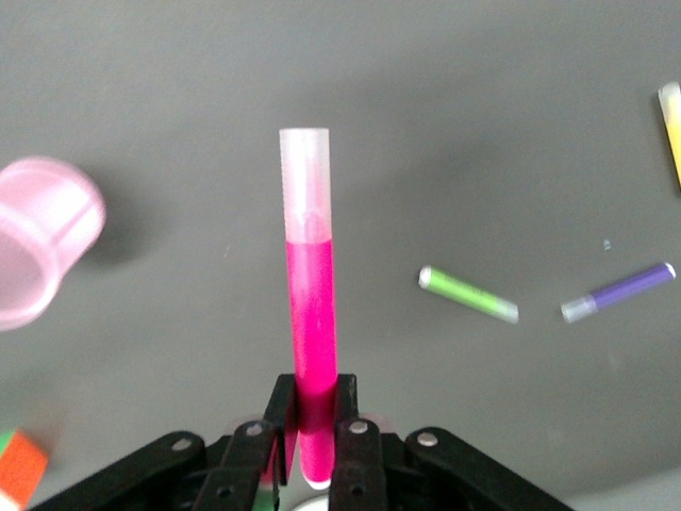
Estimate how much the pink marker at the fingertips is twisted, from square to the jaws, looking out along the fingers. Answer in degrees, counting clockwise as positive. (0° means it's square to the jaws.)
0
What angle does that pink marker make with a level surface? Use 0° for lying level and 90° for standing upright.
12°.
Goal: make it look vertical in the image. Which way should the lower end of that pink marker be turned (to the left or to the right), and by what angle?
Turn it 2° left.
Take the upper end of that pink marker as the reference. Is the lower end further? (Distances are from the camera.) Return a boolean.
True
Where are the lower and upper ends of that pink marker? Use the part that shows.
[319, 488] and [304, 129]
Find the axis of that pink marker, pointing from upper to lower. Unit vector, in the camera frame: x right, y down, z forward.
[0.02, 0.96, 0.28]
